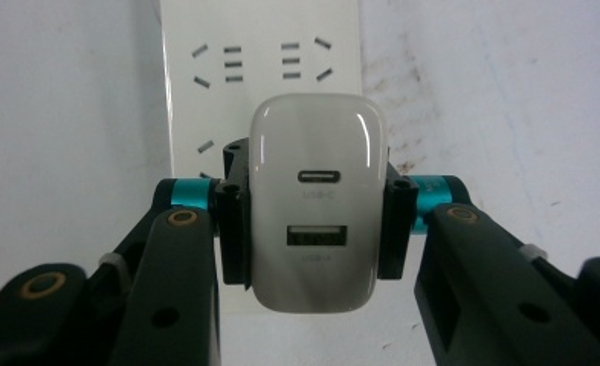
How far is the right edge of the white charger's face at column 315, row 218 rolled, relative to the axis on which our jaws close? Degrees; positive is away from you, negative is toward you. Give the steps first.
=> Normal (right, down, forward): [0.03, 0.17, -0.98]
Line between the fingertips: [1.00, 0.01, 0.08]
Result: -2
